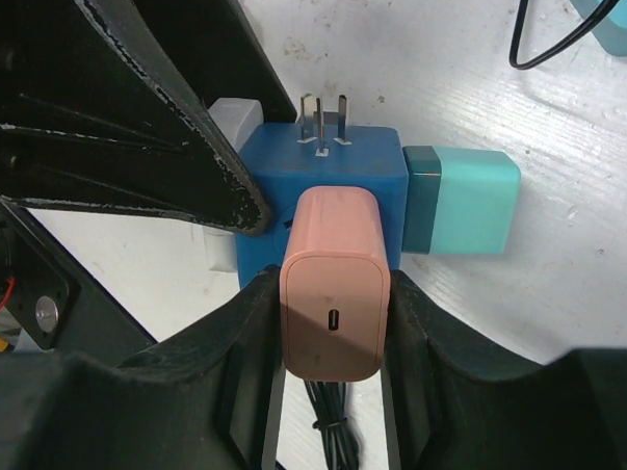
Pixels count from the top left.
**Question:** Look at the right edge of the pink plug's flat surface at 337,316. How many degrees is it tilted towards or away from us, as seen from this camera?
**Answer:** 1 degree towards us

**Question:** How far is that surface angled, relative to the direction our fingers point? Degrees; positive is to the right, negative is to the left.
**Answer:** -1

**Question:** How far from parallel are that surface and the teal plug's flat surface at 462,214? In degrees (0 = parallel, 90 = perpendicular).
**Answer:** 9 degrees

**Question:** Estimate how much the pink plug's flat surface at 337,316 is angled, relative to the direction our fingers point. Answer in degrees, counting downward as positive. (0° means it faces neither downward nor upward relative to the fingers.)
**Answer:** -32

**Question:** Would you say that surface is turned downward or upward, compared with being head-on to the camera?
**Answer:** downward

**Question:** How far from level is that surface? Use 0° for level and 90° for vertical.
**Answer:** 31 degrees

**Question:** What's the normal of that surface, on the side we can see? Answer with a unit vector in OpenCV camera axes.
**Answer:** (-0.06, 0.34, -0.94)

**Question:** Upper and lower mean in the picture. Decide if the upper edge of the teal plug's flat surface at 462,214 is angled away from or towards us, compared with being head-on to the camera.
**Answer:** towards us

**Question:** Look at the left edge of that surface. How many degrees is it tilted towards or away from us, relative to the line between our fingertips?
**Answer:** 2 degrees towards us

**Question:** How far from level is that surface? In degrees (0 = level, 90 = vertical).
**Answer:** 38 degrees

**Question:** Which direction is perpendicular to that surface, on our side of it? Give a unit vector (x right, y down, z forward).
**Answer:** (-0.02, 0.47, -0.88)

